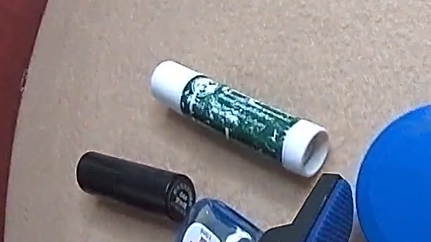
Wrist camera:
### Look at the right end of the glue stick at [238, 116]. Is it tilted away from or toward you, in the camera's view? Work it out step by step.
Ends: right [325, 157]; left [154, 71]
Axis, left to right (right, down, forward): x=0.70, y=0.35, z=-0.62
Result: toward

